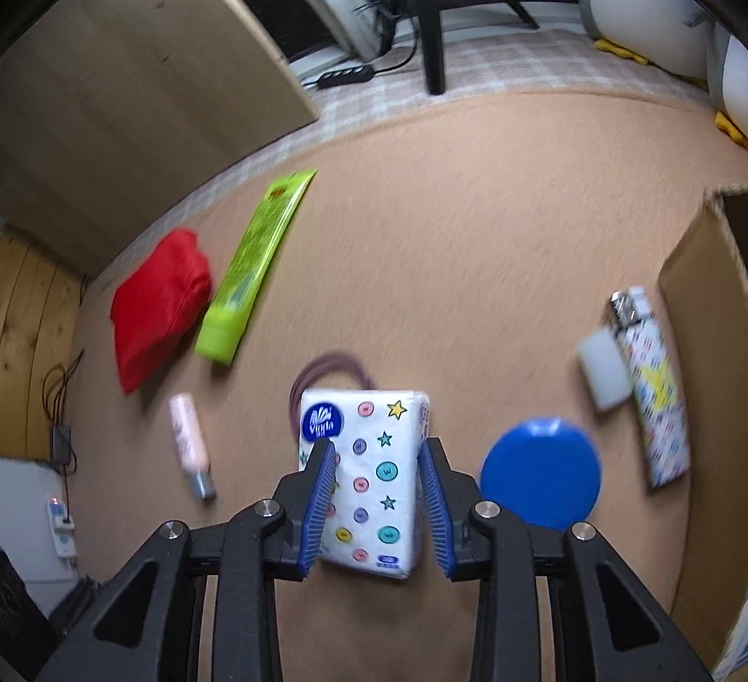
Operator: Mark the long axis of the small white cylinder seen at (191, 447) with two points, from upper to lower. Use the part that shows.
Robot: (179, 393) and (207, 499)
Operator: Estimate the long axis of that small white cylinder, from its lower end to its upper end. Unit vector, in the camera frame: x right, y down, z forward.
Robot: x=-0.37, y=-0.87, z=0.33
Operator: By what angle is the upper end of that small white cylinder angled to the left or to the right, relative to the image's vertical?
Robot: 15° left.
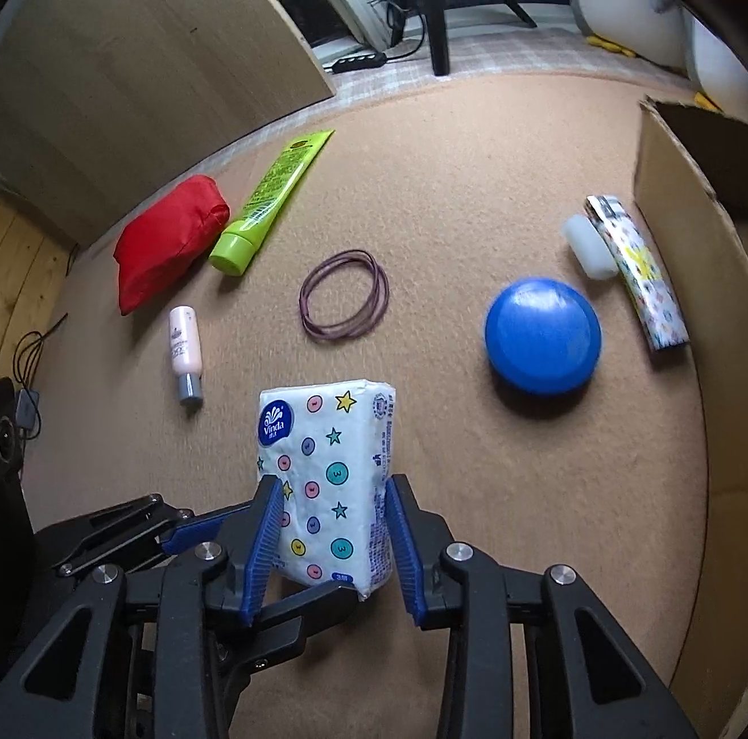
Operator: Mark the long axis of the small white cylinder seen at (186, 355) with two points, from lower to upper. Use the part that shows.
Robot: (192, 405) and (181, 305)
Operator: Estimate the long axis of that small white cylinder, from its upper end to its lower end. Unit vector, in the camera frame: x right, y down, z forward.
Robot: x=0.31, y=0.89, z=-0.34
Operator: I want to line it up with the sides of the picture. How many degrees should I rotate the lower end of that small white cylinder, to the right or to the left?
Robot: Turn it 6° left.
